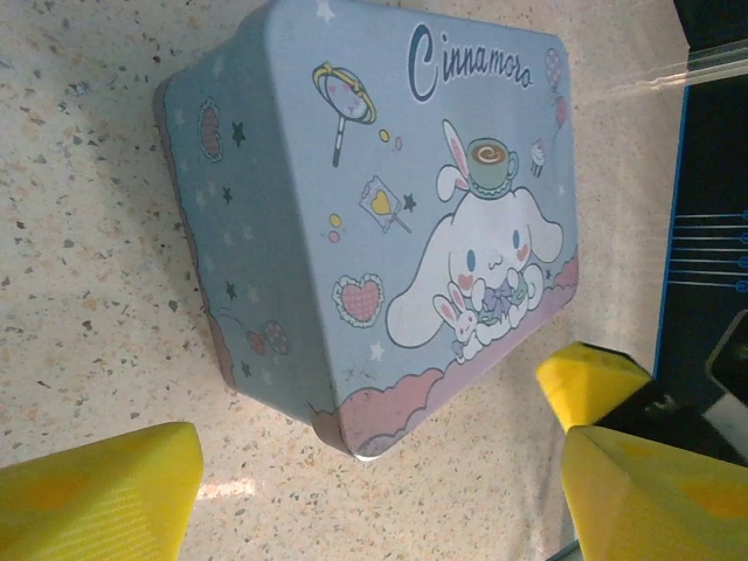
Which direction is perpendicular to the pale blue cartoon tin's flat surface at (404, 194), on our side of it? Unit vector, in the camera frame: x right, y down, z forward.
[0.72, 0.07, -0.69]

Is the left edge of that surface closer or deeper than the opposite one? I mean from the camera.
Closer.

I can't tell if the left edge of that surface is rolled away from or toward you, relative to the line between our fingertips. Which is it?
Toward me.

